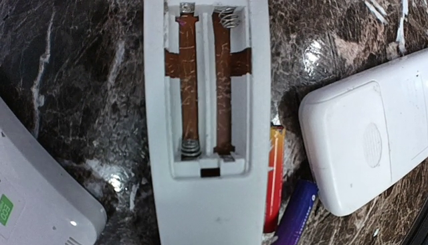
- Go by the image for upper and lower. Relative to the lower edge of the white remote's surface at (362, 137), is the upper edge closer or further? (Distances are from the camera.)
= Closer
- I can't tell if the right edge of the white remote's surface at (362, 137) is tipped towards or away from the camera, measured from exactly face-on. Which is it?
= Away
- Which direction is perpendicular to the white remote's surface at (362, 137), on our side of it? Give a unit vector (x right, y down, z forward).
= [0.11, 0.10, -0.99]
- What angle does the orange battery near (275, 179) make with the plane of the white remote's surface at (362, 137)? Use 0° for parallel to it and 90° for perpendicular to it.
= 4 degrees
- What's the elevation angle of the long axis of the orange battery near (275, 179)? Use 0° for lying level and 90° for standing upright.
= 4 degrees
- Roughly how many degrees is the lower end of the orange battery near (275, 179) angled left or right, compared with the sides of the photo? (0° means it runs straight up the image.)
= Left by 4 degrees
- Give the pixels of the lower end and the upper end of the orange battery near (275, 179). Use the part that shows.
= (270, 233) and (278, 126)
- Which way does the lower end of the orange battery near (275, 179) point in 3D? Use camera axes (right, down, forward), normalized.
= [-0.01, 1.00, 0.02]
